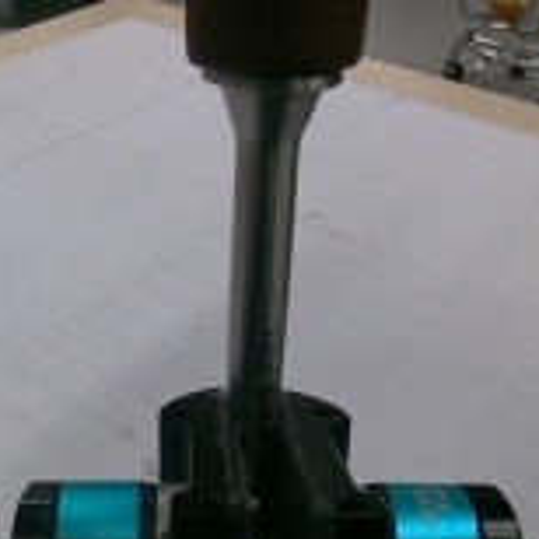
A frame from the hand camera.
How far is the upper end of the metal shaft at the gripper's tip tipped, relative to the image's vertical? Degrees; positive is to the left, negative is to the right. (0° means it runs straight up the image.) -2
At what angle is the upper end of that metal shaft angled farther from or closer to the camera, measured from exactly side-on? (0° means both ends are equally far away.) 5° closer
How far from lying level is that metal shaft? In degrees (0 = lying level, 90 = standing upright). 62°
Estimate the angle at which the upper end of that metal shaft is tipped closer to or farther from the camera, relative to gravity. 28° farther
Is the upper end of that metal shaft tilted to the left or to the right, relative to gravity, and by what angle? 5° left
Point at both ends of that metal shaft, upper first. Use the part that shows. (268,75) and (254,435)
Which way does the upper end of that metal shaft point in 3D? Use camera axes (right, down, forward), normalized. x=0.03, y=-1.00, z=-0.09
